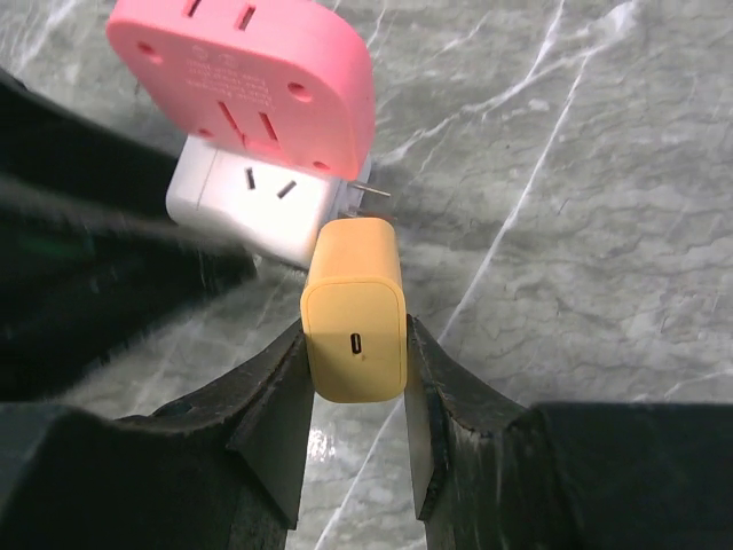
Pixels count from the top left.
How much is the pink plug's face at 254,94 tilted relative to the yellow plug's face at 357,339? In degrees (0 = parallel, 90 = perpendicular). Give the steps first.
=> Normal (right, down, forward): [-0.29, 0.93, -0.22]
Other normal: [-0.04, 0.45, -0.89]
Result: 51 degrees
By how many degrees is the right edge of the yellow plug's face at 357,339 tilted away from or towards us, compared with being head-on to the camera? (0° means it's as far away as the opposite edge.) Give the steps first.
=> Normal (right, down, forward): [-0.04, 0.45, -0.89]
Result: 4 degrees towards
